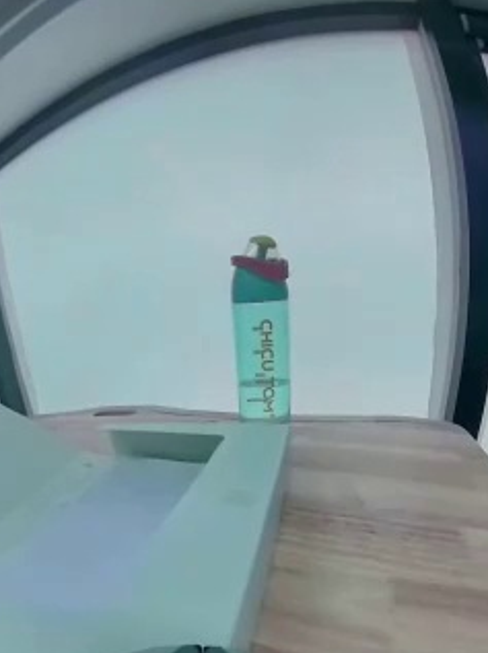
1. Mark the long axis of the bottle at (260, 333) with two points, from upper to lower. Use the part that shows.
(253, 238) and (264, 421)
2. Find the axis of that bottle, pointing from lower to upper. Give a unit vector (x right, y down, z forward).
[-0.08, -1.00, 0.00]
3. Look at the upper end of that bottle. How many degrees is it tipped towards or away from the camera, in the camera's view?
Towards by 1°.
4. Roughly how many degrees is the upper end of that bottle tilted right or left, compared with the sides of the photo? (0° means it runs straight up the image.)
Left by 4°.
